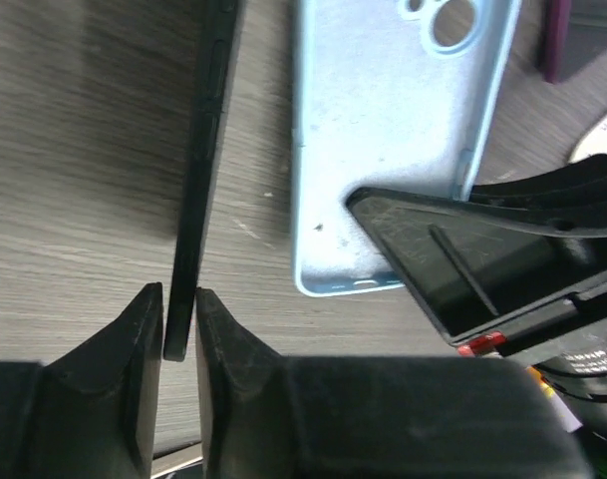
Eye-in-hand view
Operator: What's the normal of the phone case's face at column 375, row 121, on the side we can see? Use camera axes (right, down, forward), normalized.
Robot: [0.39, 0.52, -0.76]
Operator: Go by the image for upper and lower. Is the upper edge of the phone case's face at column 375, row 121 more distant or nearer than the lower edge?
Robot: Nearer.
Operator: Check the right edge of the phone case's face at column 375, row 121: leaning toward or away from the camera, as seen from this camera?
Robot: Away.
